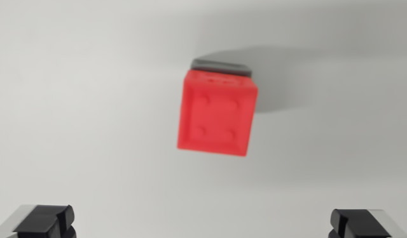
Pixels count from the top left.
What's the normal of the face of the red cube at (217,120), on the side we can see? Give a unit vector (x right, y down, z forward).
[0.00, 0.25, -0.97]
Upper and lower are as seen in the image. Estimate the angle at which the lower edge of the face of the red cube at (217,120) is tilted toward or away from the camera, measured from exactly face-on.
15° away from the camera
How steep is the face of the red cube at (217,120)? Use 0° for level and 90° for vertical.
1°
